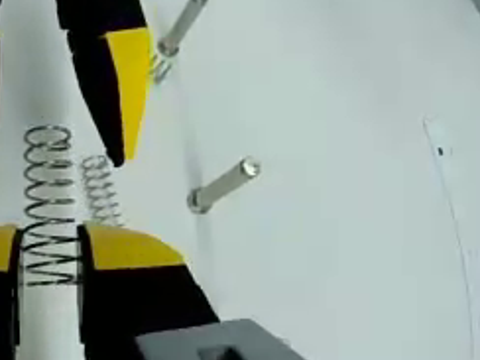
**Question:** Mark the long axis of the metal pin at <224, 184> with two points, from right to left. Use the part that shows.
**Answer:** <258, 161> and <189, 207>

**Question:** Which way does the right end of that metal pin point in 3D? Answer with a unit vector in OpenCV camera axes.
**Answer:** [0.56, -0.35, -0.75]

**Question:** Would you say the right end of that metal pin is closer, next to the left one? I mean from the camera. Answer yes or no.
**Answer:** yes

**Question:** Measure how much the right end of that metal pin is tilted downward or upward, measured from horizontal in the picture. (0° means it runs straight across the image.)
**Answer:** up by 34°

